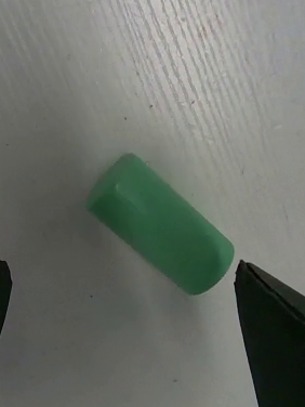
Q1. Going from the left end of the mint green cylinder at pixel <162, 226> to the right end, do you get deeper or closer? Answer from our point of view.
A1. deeper

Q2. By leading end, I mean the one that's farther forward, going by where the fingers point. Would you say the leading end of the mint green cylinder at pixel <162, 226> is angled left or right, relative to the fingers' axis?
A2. left

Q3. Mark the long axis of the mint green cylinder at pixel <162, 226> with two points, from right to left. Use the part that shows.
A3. <220, 279> and <105, 173>

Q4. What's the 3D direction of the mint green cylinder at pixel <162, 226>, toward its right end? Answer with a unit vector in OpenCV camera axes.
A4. [0.71, 0.66, 0.23]

